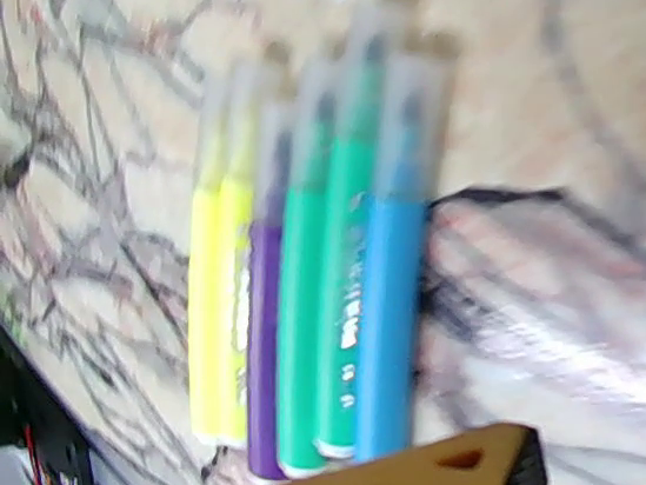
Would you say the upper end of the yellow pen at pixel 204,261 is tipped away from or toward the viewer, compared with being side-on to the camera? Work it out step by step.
Ends: upper 218,77; lower 209,442
Axis, lower to upper (right, down, forward): (0.11, -0.95, -0.29)
Result: toward
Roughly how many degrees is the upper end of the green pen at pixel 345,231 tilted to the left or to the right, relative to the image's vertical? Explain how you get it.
Ends: upper 376,1; lower 334,458
Result: right by 5 degrees
